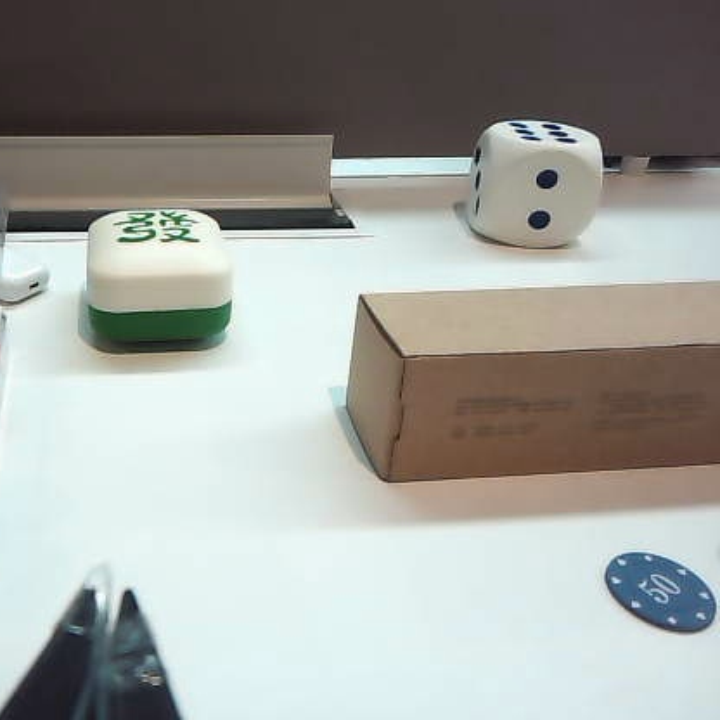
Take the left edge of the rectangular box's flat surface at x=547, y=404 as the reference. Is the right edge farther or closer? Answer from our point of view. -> Farther
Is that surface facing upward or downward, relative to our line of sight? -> Down
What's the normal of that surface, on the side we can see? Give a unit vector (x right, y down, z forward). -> [0.29, 0.46, -0.84]
